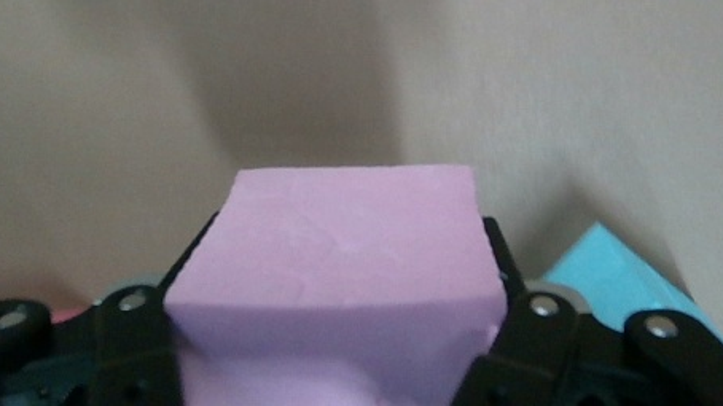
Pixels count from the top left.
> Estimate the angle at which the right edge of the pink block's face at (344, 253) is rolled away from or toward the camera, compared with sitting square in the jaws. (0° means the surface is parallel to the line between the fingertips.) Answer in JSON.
{"direction": "toward", "degrees": 1}
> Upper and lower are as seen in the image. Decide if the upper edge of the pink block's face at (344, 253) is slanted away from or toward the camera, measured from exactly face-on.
Away.
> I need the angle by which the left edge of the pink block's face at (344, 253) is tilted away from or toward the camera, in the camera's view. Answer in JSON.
{"direction": "away", "degrees": 7}
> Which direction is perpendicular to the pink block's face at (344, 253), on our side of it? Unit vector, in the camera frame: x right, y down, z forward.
x=-0.06, y=-0.84, z=-0.53
